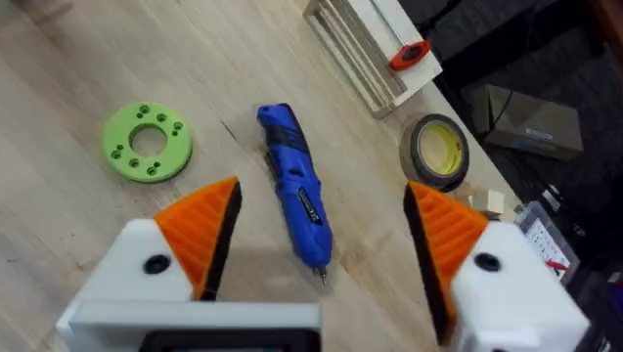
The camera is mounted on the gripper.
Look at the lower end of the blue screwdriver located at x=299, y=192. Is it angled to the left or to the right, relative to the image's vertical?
right
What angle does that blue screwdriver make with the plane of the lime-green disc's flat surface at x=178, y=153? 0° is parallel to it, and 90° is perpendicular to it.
2°
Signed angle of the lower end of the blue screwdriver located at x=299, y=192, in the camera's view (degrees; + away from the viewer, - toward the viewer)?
-5
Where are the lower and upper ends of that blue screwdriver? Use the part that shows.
x=324, y=284 and x=273, y=102
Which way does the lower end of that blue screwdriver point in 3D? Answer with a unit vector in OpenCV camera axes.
[0.28, 0.96, -0.11]
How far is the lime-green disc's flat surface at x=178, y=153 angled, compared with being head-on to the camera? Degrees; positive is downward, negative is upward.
-13
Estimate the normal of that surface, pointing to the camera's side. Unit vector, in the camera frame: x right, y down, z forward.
[0.36, -0.17, -0.92]
